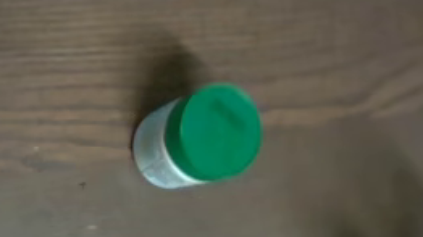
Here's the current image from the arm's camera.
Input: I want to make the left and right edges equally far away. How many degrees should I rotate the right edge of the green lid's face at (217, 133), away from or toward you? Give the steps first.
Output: Normal (right, down, forward): [0.51, -0.17, -0.84]
Result: turn it toward me by 32°
